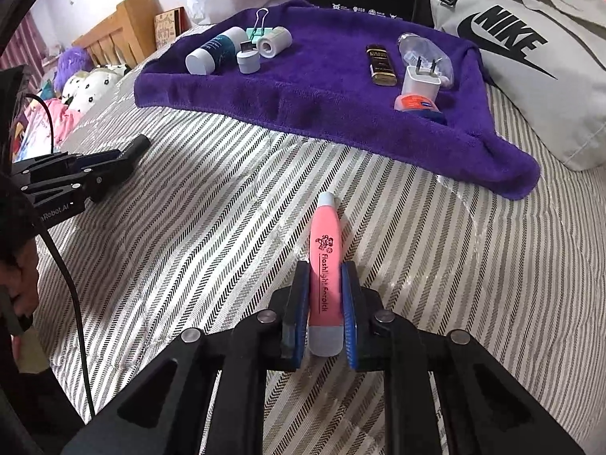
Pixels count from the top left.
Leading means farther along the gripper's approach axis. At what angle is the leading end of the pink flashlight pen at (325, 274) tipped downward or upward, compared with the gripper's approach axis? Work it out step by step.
Ends: upper (324, 192); lower (326, 356)
Axis, lower to upper (right, down, forward): x=0.03, y=-0.89, z=0.46
Fingers: x=0.09, y=-0.34, z=0.94
Result: 43° up

